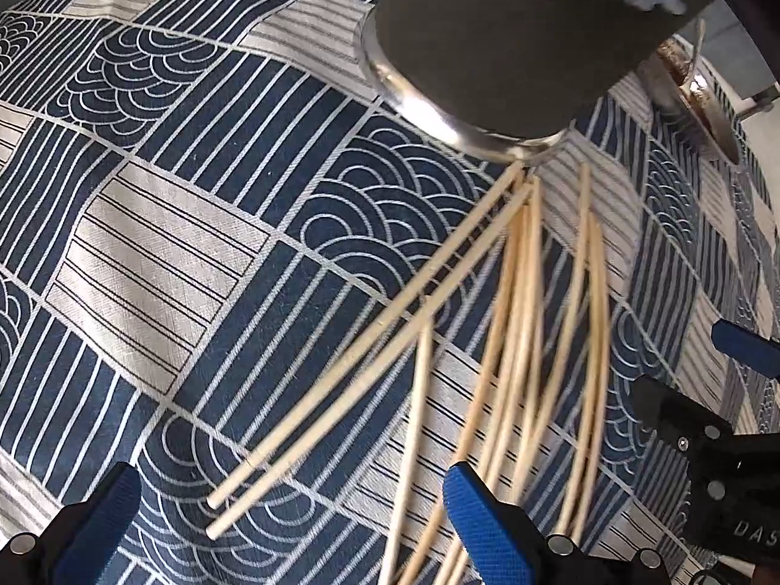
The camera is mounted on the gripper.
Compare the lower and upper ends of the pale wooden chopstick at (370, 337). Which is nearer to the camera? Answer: The lower end.
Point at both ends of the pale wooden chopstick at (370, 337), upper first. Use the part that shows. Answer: (519, 162) and (209, 505)
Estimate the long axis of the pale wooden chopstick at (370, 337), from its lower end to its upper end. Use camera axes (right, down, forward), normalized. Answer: [0.65, -0.72, 0.26]
